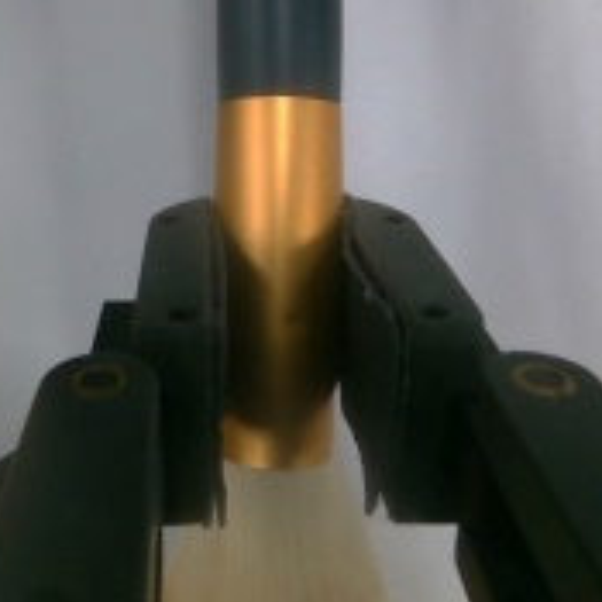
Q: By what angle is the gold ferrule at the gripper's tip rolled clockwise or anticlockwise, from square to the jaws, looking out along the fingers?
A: Anticlockwise by 1 deg.
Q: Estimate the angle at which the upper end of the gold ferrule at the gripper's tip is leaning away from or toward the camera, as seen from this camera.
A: Toward by 5 deg.
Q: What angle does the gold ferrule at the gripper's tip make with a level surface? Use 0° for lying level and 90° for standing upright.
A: 6 deg.
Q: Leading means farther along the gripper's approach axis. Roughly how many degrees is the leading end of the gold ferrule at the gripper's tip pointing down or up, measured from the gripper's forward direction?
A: Up by 71 deg.
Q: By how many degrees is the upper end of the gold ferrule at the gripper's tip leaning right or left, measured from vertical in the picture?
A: Left by 1 deg.
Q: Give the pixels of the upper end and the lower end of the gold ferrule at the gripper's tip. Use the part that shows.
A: (x=279, y=97) and (x=285, y=466)
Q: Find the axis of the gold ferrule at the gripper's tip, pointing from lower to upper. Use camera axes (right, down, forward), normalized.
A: [-0.01, -0.99, -0.10]
